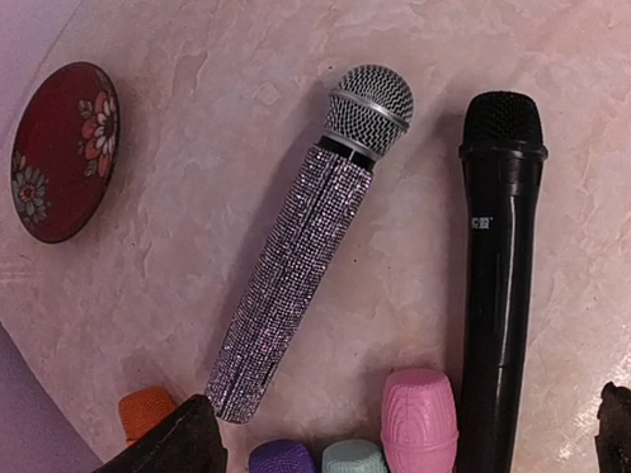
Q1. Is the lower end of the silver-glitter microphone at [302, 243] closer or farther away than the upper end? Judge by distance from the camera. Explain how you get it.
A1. Ends: lower [221, 418]; upper [391, 71]
Axis, upper to lower (right, down, forward): [-0.44, 0.88, 0.18]
Result: Farther away.

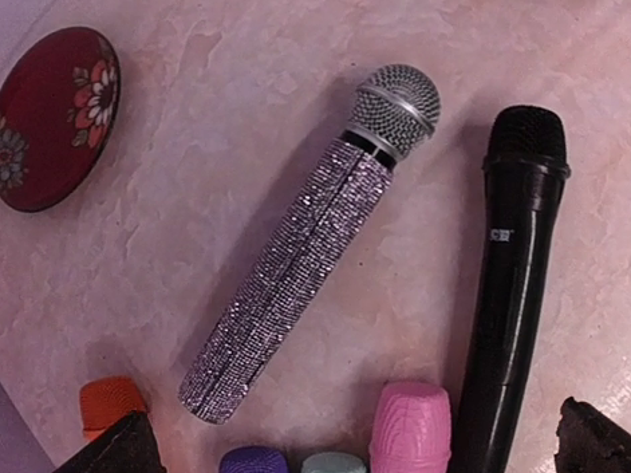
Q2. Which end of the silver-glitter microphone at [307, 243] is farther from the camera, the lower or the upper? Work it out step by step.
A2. Ends: lower [195, 414]; upper [422, 73]
Axis, upper to lower (right, down, forward): [-0.55, 0.83, 0.10]
Result: The lower end.

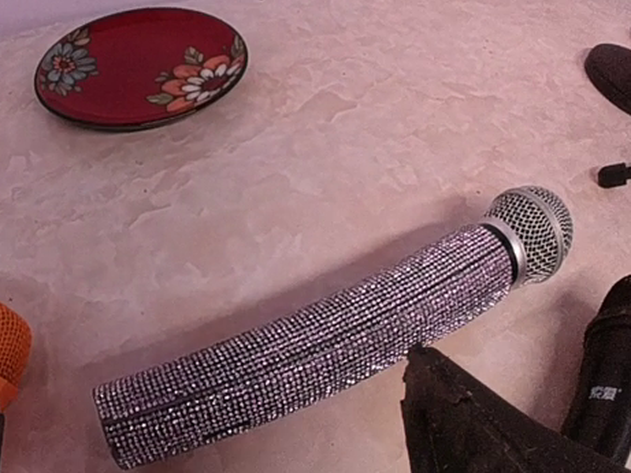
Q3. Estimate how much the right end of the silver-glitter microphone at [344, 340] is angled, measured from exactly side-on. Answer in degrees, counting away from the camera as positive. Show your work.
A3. Ends: right [567, 209]; left [103, 430]
Axis, left to right (right, down, forward): [0.88, -0.36, 0.32]
Result: 23

